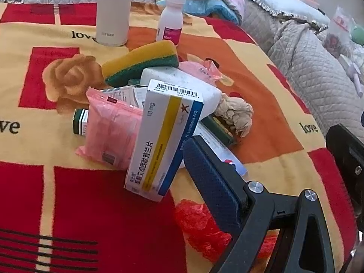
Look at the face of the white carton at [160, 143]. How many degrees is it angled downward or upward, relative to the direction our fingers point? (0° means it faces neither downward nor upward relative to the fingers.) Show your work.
Normal (right, down, forward): [-0.09, 0.60, -0.79]
Fingers: [-0.38, -0.50, 0.78]
Result: 10 deg down
